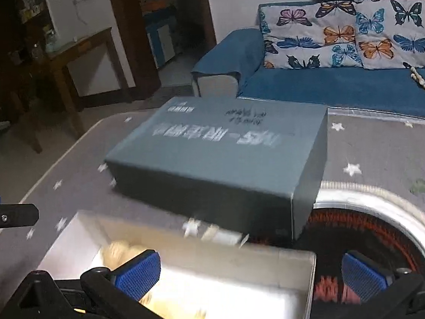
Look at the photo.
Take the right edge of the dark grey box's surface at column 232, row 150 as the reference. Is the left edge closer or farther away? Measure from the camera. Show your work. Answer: Normal (right, down, forward): x=-0.22, y=-0.79, z=-0.57
Result: Farther away
